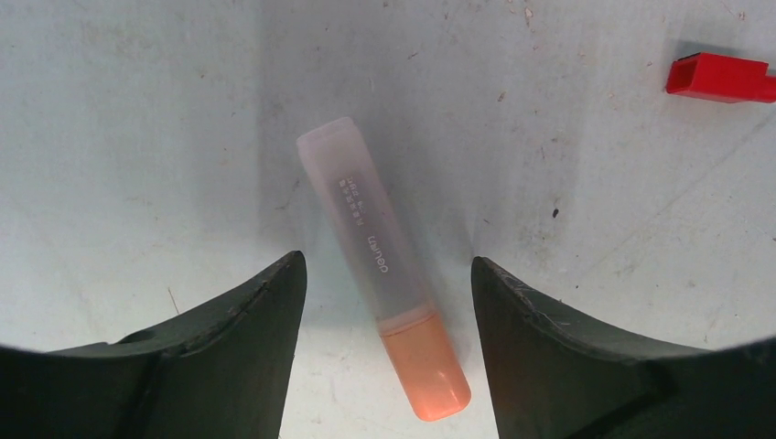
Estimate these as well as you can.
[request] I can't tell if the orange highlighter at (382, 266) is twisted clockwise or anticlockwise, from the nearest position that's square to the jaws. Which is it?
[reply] anticlockwise
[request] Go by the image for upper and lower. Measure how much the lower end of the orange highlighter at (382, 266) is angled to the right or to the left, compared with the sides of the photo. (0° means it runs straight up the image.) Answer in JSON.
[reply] {"direction": "right", "degrees": 24}
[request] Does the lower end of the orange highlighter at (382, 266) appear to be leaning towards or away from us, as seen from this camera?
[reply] away
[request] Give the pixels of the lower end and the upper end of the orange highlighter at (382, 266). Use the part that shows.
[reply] (449, 416) and (320, 127)
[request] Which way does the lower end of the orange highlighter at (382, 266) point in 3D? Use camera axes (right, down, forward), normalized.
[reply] x=0.40, y=0.91, z=0.08
